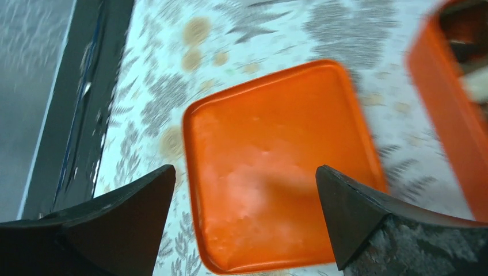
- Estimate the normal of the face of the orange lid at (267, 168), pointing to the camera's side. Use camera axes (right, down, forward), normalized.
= [-0.32, -0.19, -0.93]
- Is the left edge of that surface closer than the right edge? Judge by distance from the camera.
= No
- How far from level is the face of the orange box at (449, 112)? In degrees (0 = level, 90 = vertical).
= 89 degrees
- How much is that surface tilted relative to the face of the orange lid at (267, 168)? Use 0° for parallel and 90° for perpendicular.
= 90 degrees
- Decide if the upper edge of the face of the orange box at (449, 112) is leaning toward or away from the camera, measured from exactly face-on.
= Toward
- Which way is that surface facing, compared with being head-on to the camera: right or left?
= Left
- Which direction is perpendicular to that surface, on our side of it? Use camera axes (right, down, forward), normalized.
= [-0.92, 0.28, 0.26]
